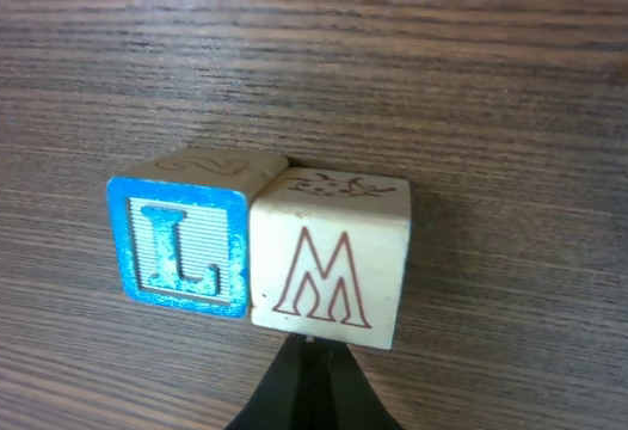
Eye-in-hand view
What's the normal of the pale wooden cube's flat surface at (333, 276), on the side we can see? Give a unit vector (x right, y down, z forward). (-0.21, 0.36, -0.91)
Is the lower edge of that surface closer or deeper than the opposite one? Deeper.
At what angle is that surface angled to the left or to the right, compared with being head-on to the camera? 11 degrees left.
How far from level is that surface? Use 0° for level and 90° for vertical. 1 degree.
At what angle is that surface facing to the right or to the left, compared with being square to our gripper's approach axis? 11 degrees left.
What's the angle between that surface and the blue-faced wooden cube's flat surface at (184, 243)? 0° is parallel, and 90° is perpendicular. 0 degrees.
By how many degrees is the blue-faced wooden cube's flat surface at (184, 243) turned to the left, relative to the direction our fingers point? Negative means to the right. 12
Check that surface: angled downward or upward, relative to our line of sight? Down.
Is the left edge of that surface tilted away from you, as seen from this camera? Yes.
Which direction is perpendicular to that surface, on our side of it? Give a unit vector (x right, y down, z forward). (-0.21, 0.37, -0.91)
